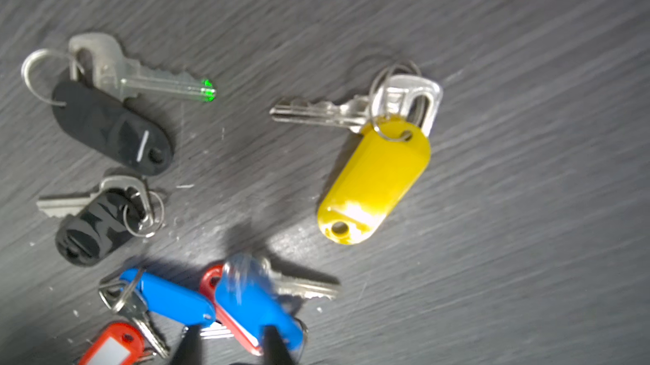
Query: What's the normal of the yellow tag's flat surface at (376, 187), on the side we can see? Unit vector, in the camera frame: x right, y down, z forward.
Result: [0.10, 0.32, -0.94]
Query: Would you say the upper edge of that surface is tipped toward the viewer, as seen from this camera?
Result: yep
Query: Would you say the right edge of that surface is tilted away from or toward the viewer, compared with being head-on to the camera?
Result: away
